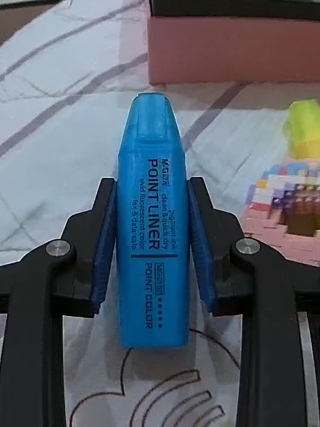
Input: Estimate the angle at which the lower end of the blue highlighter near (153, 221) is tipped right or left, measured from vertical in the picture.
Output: 0 degrees
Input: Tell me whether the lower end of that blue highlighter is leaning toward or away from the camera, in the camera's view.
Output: toward
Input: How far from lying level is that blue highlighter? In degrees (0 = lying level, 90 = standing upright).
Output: 11 degrees
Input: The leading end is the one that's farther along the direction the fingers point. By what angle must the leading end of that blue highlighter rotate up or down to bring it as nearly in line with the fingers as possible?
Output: turn it down by 38 degrees
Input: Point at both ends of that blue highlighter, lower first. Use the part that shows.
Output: (153, 347) and (152, 92)
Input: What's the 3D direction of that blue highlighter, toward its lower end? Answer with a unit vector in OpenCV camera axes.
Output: x=0.01, y=0.95, z=-0.30
